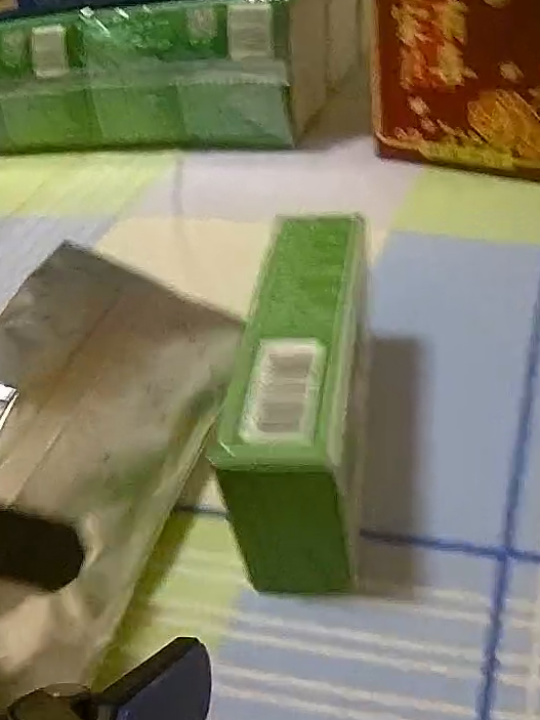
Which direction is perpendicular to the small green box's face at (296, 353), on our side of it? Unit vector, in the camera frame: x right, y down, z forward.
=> x=-0.14, y=-0.76, z=-0.64
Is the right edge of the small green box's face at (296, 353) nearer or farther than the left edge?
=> Nearer
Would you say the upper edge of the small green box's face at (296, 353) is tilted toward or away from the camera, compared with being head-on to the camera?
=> Away from the camera
